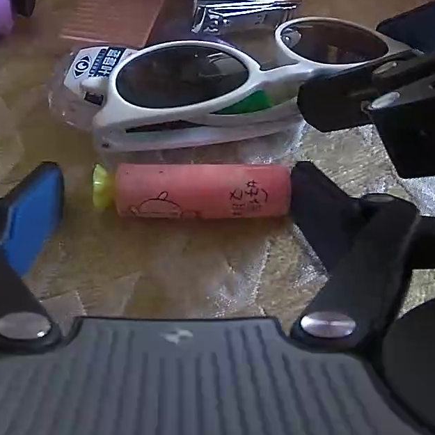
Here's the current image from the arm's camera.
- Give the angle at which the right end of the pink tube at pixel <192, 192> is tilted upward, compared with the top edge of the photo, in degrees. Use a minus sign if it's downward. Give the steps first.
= Ends: right <292, 191>; left <93, 190>
Result: 0
